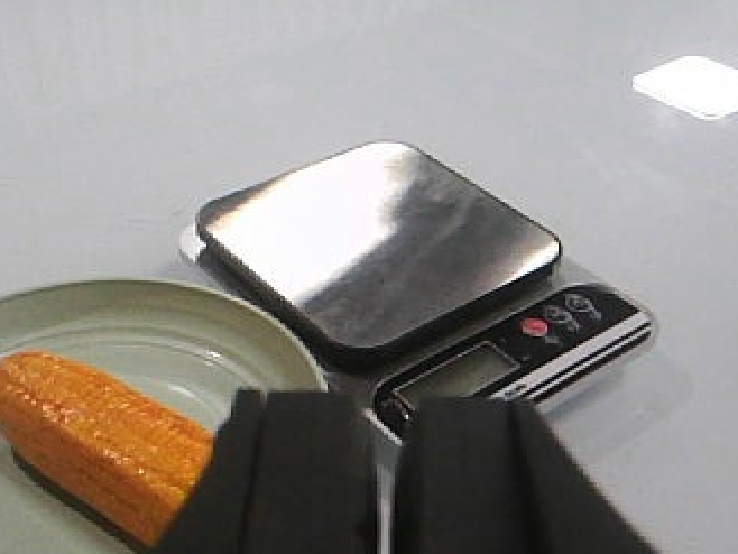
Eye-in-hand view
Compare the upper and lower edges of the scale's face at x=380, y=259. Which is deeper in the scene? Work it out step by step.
Normal (right, down, forward): (0.03, -0.81, -0.59)
Result: The upper edge
